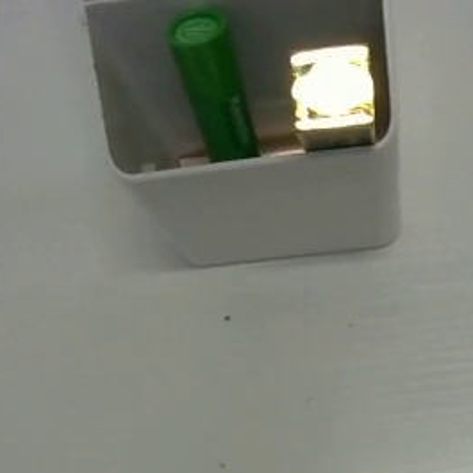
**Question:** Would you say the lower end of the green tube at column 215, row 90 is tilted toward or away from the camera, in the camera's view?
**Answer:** away

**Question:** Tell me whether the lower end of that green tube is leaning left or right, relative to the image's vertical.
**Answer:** right

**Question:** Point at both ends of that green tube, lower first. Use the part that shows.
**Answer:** column 234, row 163 and column 193, row 11

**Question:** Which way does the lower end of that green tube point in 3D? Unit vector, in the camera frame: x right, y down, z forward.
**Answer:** [0.21, 0.73, 0.65]

